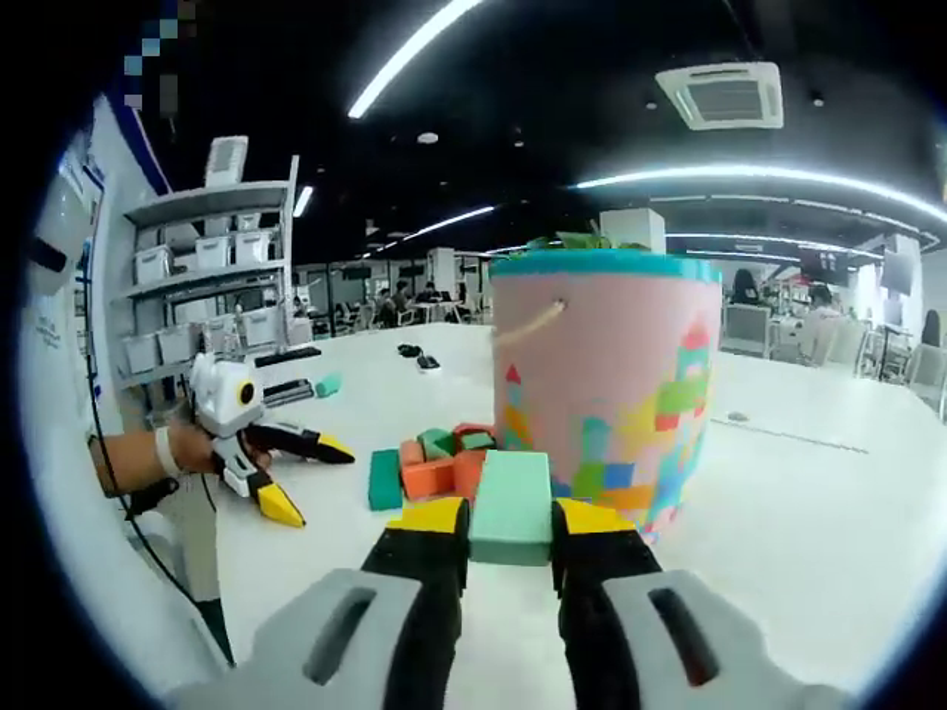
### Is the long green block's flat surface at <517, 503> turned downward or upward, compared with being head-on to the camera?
upward

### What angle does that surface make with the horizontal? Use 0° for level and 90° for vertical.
5°

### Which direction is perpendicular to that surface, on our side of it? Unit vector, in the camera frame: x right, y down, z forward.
x=0.00, y=-0.96, z=-0.27

